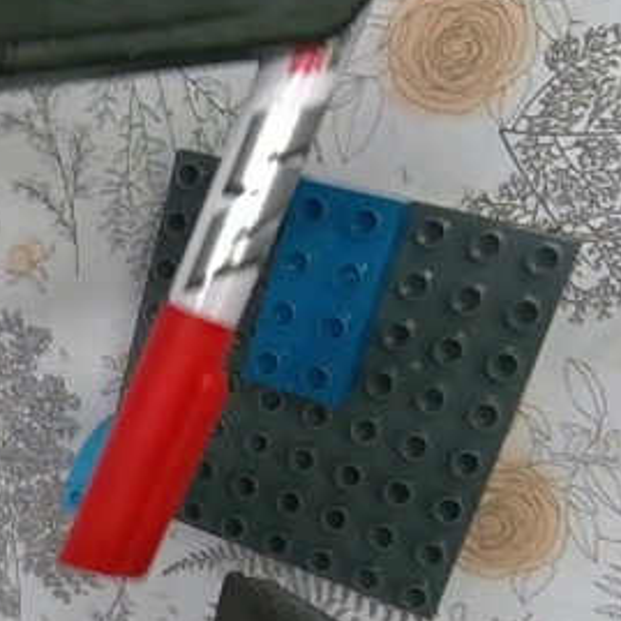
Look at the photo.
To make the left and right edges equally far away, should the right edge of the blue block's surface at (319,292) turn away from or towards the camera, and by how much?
Turn it 14° away from the camera
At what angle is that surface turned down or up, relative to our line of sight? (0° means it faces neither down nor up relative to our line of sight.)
5° down
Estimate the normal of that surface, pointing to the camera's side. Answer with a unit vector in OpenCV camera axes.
(-0.25, 0.11, -0.96)
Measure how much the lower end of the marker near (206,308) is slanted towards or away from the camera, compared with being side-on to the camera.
2° away
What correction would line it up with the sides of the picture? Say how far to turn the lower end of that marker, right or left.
Turn it 21° right
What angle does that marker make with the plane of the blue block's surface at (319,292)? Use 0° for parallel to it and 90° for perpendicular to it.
10°
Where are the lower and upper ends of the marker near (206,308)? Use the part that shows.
(103,579) and (322,1)
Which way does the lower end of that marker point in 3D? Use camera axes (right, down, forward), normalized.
(-0.35, 0.94, 0.01)
